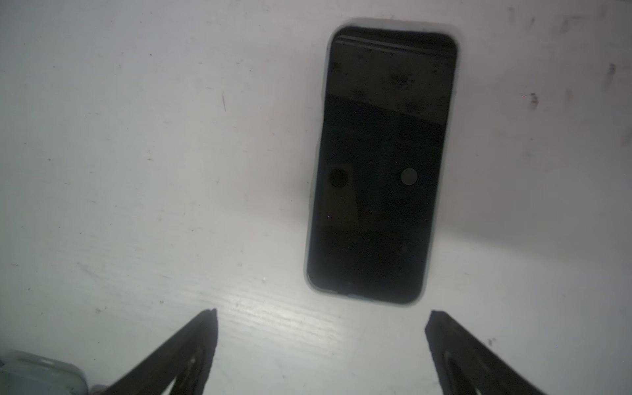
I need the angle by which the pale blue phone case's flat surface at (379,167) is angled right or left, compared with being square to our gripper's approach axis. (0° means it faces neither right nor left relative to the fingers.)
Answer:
left by 6°
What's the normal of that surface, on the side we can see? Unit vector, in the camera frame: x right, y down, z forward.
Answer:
x=-0.11, y=0.10, z=-0.99
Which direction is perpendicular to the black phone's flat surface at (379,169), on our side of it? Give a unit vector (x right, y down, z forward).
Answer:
x=-0.11, y=0.10, z=-0.99
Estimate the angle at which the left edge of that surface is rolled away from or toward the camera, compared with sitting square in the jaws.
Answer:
away from the camera by 6°
